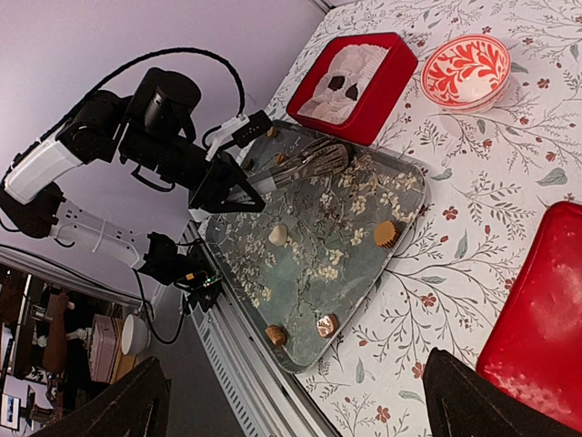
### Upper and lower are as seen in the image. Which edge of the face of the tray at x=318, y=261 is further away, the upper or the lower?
Upper

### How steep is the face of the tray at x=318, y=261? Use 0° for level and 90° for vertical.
0°

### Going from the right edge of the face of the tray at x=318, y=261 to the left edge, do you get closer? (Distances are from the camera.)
No

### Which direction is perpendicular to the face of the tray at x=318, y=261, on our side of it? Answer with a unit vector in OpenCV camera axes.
[-0.71, -0.35, -0.61]

